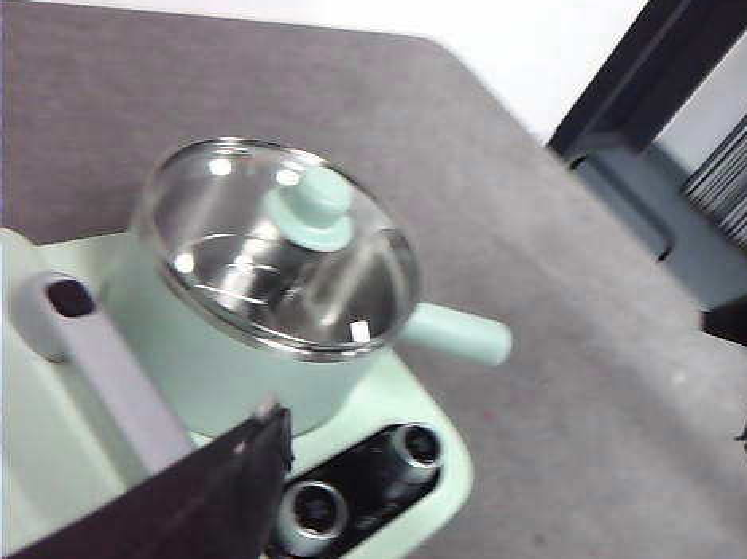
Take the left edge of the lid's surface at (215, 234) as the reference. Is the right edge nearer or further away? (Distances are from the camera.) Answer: Further away
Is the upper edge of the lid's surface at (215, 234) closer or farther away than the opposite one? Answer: Farther away
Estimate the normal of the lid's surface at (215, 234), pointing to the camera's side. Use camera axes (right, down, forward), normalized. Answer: x=0.43, y=-0.62, z=-0.65
